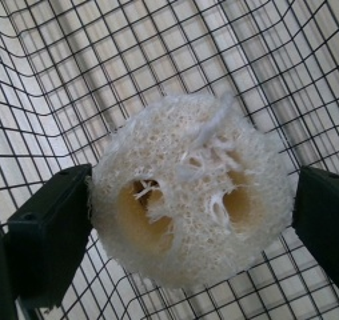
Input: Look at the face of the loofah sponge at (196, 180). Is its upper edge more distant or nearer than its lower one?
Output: Nearer.
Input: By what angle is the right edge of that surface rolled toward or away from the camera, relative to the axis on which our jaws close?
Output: 4° toward.
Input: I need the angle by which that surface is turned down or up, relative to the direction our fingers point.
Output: 2° up.
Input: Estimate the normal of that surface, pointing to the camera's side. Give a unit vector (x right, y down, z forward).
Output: x=-0.05, y=0.27, z=-0.96
